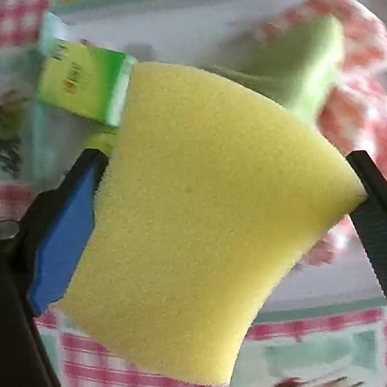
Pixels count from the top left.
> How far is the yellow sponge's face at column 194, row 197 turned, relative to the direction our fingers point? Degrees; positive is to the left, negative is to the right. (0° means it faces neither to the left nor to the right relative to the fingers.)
7
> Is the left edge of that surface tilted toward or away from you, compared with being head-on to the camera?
Away.
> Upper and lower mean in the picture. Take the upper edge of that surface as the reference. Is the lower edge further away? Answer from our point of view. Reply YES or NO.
YES
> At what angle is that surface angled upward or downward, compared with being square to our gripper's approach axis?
24 deg up.
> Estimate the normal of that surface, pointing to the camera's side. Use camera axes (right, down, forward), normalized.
(-0.18, 0.21, -0.96)
